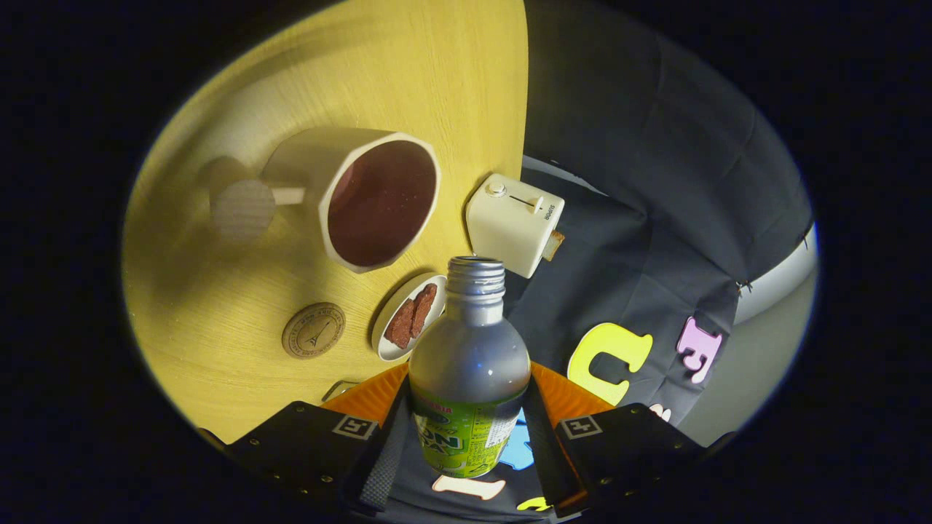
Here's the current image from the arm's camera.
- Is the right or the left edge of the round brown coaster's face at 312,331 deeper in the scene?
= the right edge
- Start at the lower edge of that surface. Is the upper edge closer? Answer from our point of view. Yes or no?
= yes
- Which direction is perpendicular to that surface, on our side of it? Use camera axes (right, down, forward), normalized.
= x=0.86, y=0.37, z=-0.34
